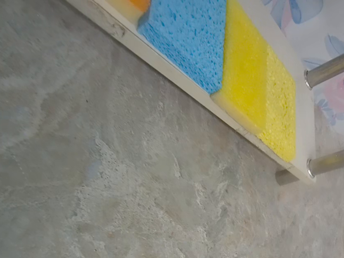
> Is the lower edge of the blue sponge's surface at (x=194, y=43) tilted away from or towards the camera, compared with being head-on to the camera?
Towards.
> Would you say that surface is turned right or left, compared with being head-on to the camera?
Right.
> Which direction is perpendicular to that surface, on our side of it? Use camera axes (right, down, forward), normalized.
[0.61, -0.34, -0.71]
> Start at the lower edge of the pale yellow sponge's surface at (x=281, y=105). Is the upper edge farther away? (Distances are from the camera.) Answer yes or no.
Yes.
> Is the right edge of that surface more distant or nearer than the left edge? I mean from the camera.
More distant.
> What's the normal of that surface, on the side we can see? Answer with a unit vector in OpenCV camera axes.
[0.61, -0.36, -0.71]
